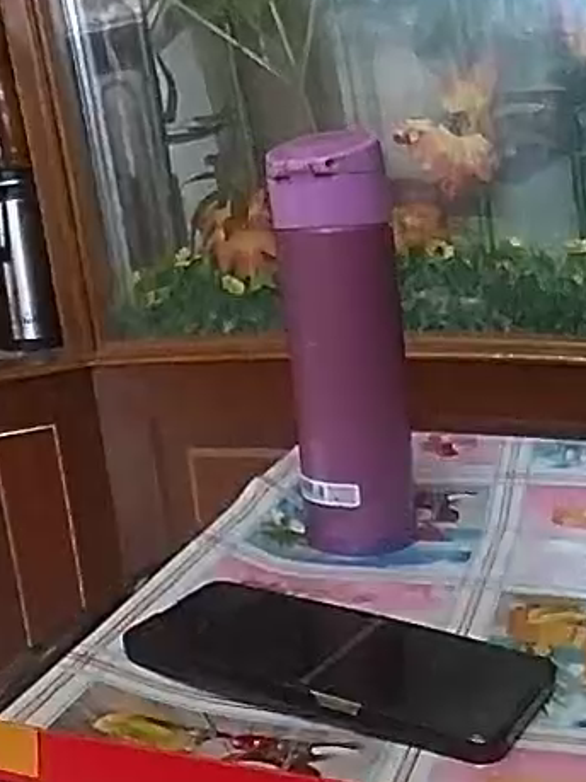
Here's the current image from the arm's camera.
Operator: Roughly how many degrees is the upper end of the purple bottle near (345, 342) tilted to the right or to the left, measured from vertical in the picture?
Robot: Left by 4°.
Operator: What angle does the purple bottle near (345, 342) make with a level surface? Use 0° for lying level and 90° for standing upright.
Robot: 88°.
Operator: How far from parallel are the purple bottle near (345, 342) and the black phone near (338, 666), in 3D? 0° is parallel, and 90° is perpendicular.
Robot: 89°.
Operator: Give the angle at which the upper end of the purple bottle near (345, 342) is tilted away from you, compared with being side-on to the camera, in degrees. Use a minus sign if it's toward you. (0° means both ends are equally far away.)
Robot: -8
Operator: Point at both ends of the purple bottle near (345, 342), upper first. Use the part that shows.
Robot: (325, 131) and (354, 556)
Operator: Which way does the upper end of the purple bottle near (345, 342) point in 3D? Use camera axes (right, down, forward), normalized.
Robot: [-0.05, -0.98, -0.18]
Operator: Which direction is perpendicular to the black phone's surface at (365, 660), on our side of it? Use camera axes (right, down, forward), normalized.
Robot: [-0.04, -0.97, -0.22]
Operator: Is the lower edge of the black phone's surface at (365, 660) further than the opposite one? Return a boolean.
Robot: False
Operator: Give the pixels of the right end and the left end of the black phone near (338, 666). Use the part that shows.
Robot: (545, 726) and (129, 611)
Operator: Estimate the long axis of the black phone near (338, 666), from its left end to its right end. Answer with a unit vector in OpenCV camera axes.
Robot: [0.86, 0.07, -0.50]
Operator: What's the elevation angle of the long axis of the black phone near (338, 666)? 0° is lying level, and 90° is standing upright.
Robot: 1°.
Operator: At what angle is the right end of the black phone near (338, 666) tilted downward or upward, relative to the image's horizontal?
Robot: Down by 15°.
